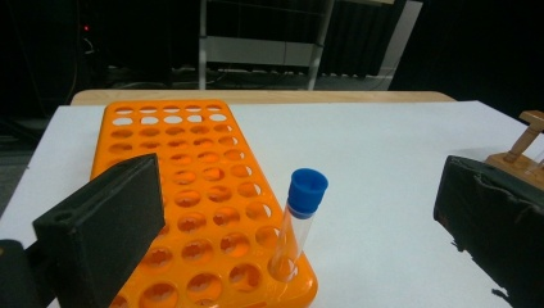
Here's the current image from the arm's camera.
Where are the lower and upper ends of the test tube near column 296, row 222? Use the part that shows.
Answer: column 279, row 280 and column 312, row 169
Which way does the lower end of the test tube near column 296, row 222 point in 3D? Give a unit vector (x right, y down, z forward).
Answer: [-0.14, 0.79, 0.60]
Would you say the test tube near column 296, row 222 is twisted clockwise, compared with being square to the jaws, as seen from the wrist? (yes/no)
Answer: yes
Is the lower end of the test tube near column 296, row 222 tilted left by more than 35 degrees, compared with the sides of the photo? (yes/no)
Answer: no
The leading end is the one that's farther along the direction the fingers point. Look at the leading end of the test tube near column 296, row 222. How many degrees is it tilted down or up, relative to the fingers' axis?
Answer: down by 70 degrees
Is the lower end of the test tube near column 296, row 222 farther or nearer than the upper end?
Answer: farther
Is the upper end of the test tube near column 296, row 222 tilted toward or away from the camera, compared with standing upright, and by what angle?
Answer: toward the camera by 3 degrees
